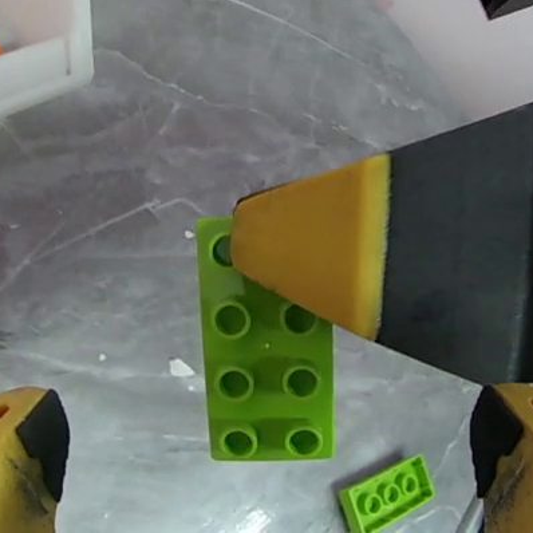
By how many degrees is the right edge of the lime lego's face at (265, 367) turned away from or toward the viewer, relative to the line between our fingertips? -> 0°.
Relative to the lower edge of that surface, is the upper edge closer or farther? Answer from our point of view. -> Closer.
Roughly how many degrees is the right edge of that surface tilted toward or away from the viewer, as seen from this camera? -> 0°.
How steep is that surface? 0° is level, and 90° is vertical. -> 46°.
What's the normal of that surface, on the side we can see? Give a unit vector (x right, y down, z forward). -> [0.00, 0.16, -0.99]
